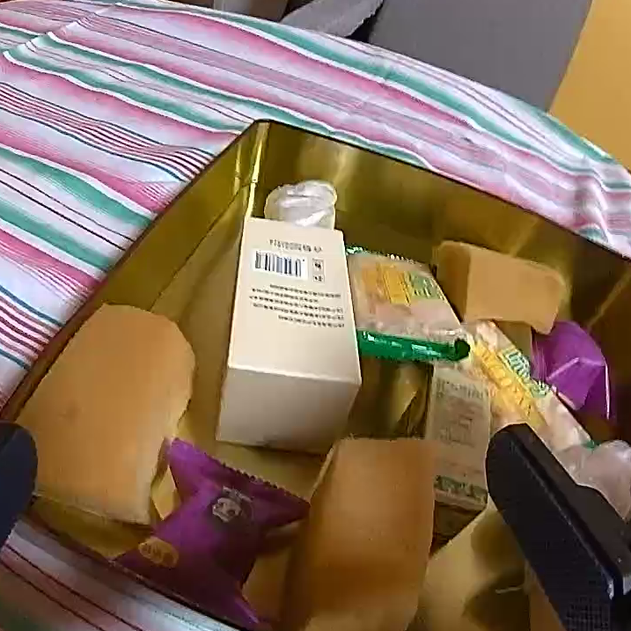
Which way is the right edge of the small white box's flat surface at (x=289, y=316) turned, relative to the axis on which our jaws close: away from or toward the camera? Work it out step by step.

Normal (right, down, forward): (0.23, -0.70, -0.68)
Line between the fingertips: (0.99, 0.00, 0.12)
Result: away

